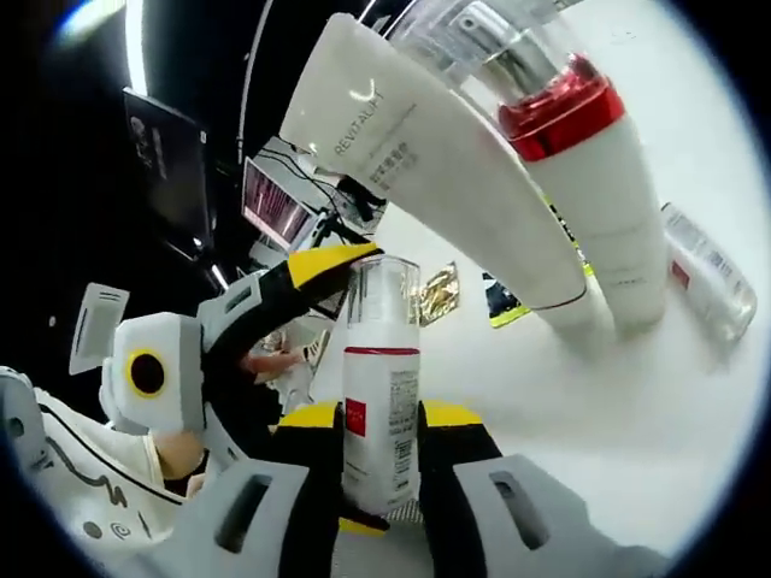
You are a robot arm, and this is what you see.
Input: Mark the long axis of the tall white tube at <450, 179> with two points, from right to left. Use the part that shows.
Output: <580, 326> and <287, 73>
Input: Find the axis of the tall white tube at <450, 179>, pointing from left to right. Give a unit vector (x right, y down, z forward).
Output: (0.80, 0.51, 0.32)
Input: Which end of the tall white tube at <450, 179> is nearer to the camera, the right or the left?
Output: left
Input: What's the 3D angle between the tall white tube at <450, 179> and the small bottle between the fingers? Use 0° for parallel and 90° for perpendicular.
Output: 67°
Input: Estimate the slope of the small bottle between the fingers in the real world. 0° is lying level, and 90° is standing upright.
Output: 19°
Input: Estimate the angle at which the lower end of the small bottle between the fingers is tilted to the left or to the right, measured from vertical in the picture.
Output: left by 1°
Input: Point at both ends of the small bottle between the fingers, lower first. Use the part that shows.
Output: <378, 514> and <382, 255>
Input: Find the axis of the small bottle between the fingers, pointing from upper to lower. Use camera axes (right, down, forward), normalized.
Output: (-0.01, 0.96, -0.26)
